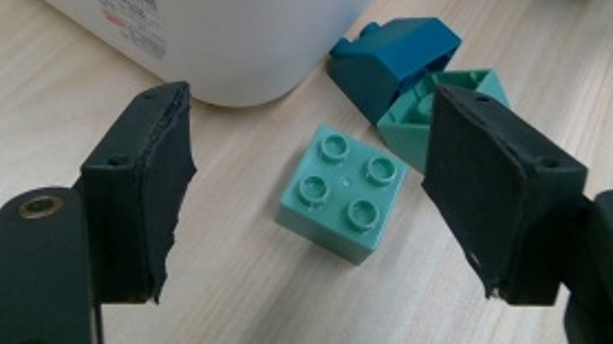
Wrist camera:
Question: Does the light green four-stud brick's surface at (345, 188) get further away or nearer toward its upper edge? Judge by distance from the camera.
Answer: Further away.

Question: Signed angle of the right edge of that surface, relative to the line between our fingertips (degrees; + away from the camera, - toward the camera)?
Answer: 5

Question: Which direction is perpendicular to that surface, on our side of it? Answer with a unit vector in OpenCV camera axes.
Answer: [0.16, -0.39, -0.91]

